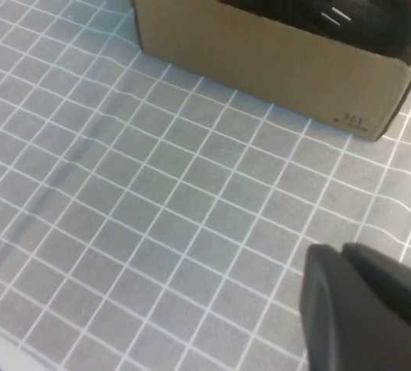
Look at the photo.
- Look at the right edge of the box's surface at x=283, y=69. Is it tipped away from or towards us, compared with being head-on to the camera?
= Towards us.
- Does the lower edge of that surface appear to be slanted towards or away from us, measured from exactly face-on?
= Away from us.
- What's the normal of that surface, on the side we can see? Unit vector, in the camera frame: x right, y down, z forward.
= x=-0.46, y=0.81, z=-0.35
